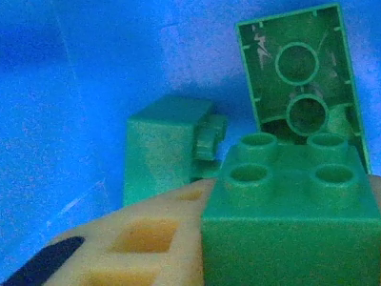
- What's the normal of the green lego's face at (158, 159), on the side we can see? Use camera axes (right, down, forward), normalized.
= x=-0.25, y=0.27, z=-0.93
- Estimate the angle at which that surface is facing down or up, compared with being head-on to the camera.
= Down by 19°.
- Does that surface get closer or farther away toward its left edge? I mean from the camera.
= Farther away.
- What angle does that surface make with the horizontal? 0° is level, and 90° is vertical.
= 4°.
